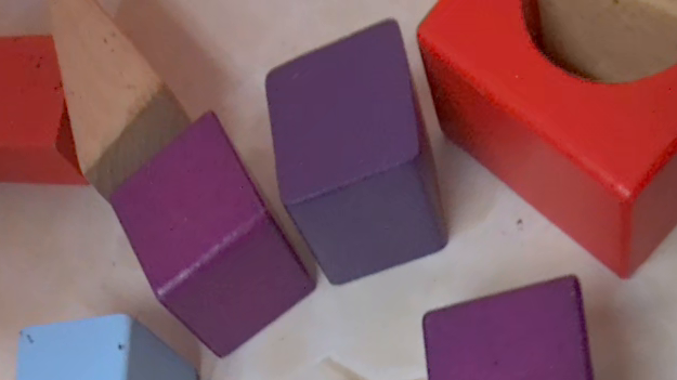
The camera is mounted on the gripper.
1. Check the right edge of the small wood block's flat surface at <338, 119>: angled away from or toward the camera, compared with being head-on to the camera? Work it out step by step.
Normal (right, down, forward): (-0.31, -0.54, -0.78)
Result: Toward.
